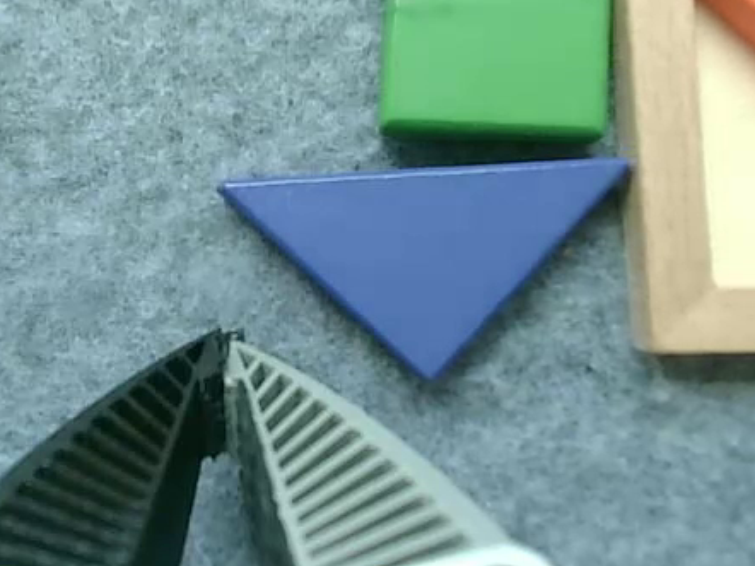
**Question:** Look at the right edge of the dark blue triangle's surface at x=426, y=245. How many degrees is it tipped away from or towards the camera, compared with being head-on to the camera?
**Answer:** away by 7°

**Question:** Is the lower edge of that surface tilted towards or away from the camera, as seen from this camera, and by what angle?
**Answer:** towards by 3°

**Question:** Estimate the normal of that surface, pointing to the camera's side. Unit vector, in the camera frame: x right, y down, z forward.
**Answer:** [0.06, 0.00, -1.00]

